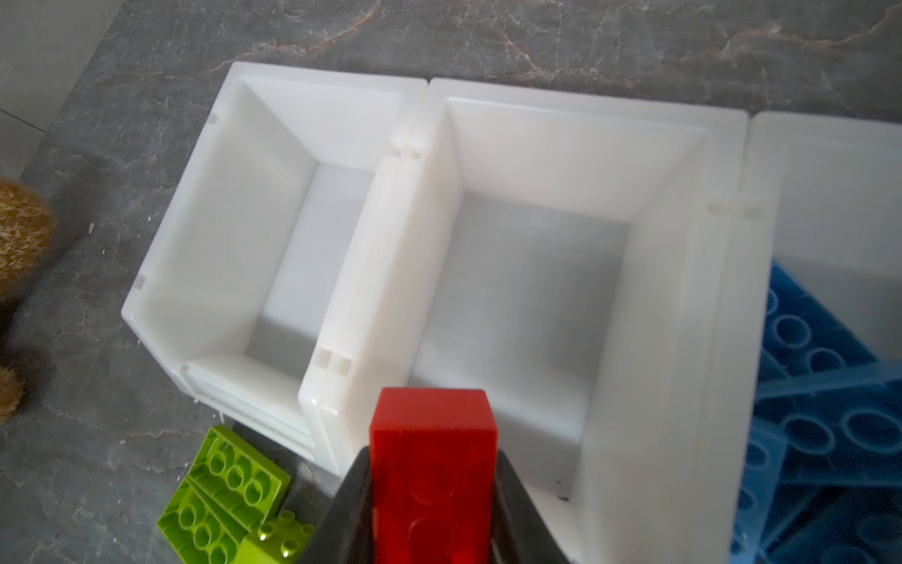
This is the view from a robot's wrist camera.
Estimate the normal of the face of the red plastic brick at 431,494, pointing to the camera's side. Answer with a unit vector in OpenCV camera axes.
x=0.07, y=0.09, z=-0.99
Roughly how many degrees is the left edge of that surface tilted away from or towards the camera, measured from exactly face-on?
0°.
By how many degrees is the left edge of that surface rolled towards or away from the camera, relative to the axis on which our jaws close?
0°.
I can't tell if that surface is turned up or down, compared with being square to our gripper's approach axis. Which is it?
Up.
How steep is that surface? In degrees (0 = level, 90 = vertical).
24°.
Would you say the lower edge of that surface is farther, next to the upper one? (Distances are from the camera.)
Yes.
